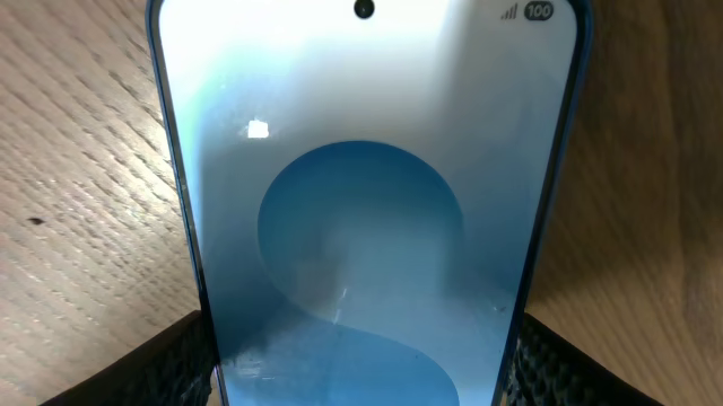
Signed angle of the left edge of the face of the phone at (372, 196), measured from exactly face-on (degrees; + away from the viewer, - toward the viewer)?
0
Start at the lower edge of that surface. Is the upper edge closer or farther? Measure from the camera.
closer
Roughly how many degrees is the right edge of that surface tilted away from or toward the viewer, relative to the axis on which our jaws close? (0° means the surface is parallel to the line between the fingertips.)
1° toward the viewer
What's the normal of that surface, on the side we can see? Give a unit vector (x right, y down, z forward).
(-0.02, 0.35, -0.94)
